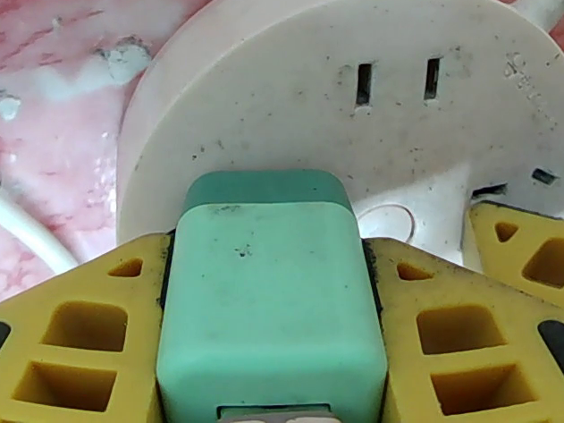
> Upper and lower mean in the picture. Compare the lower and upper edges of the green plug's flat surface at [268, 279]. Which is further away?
Upper
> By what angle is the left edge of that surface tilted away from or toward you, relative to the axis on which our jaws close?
2° away
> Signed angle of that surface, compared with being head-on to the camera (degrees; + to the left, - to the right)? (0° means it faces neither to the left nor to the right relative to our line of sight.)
2
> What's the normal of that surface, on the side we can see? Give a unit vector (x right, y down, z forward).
(-0.01, -0.82, -0.57)
